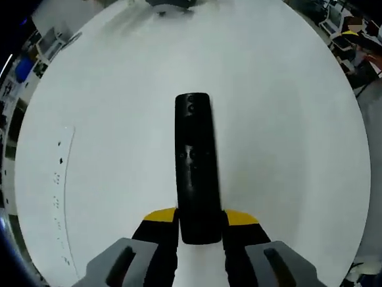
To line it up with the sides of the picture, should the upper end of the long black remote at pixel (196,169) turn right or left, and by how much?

turn it right by 4 degrees

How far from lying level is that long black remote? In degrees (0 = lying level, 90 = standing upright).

1 degree

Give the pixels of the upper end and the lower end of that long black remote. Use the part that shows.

(192,93) and (201,244)

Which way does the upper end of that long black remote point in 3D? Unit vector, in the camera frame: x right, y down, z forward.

[-0.05, -0.96, 0.26]

